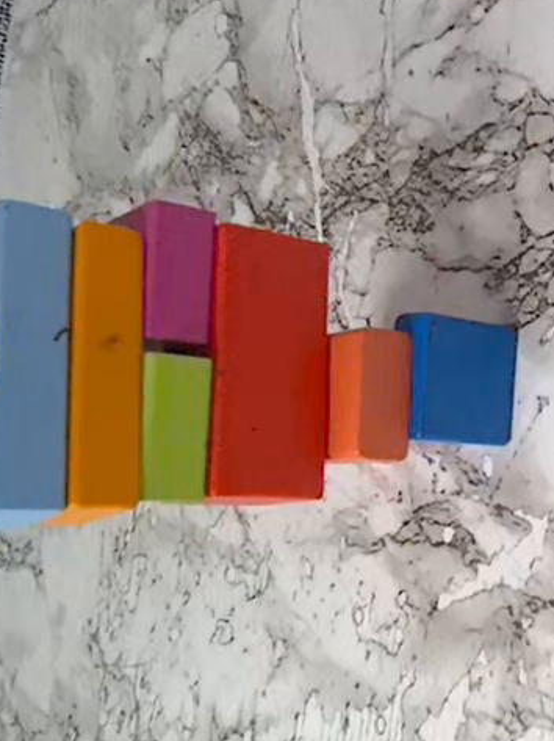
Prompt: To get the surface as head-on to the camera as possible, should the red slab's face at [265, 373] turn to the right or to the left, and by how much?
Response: Turn it left by 28°

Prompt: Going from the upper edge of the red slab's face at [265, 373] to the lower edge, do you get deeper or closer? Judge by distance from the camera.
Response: Closer

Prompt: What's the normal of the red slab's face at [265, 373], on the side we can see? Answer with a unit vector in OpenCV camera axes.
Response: (0.48, -0.12, -0.87)

